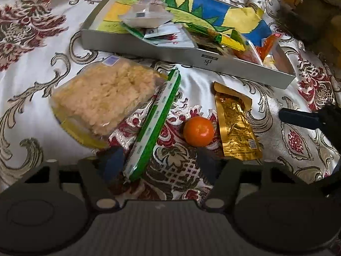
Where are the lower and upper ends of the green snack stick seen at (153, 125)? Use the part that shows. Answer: (128, 180) and (178, 69)
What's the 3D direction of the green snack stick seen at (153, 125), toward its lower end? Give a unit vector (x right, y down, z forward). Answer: x=-0.32, y=0.82, z=-0.47
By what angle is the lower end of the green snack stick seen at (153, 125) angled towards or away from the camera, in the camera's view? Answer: 30 degrees towards the camera
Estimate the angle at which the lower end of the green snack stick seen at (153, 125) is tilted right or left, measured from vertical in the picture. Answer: 24 degrees left
